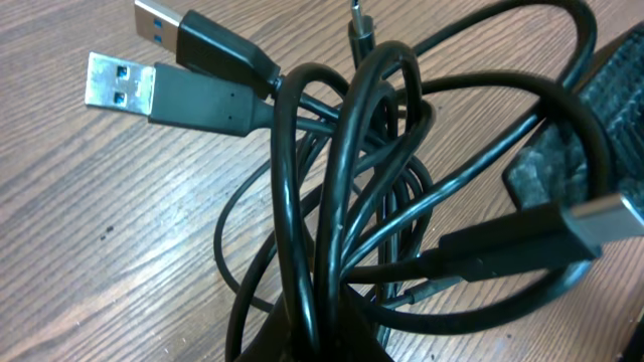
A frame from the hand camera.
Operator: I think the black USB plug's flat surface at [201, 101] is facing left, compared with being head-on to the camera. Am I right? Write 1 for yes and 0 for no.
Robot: 0
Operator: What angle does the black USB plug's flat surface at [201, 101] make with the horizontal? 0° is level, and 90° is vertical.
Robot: 35 degrees
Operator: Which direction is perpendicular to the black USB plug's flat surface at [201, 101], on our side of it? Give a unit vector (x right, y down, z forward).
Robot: [0.55, 0.23, -0.80]
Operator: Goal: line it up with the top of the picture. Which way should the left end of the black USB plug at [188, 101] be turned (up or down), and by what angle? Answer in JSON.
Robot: {"turn": "down", "degrees": 12}
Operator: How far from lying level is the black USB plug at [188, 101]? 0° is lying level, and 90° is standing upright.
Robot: 20 degrees
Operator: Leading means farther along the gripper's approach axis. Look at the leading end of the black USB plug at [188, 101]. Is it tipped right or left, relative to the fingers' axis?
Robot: right
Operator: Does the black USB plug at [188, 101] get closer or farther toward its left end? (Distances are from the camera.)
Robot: closer
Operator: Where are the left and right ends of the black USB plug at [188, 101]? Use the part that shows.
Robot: [86, 79] and [272, 119]
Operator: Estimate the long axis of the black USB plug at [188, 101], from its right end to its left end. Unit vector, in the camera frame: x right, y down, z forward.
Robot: [-0.82, -0.09, -0.56]
